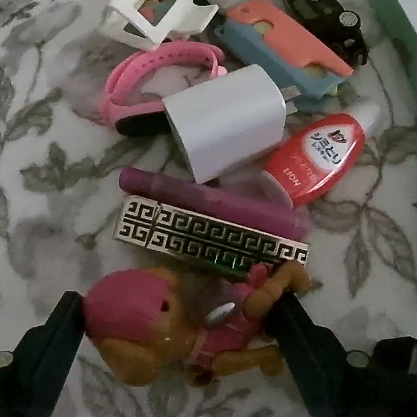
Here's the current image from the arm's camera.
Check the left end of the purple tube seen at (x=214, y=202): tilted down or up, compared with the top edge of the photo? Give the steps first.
Ends: left (x=119, y=177); right (x=309, y=228)
Result: up
